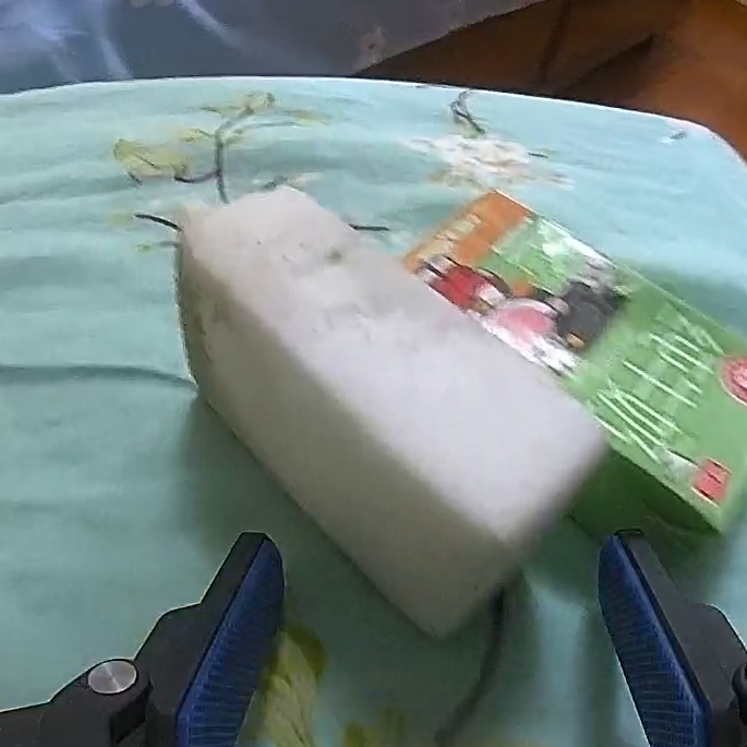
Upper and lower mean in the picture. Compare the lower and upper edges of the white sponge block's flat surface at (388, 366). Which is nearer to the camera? lower
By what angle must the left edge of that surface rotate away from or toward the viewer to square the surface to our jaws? turn it 8° away from the viewer
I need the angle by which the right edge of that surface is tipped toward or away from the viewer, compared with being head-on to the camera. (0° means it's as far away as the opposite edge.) 6° away
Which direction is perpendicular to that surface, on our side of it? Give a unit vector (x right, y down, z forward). x=0.07, y=-0.58, z=-0.81
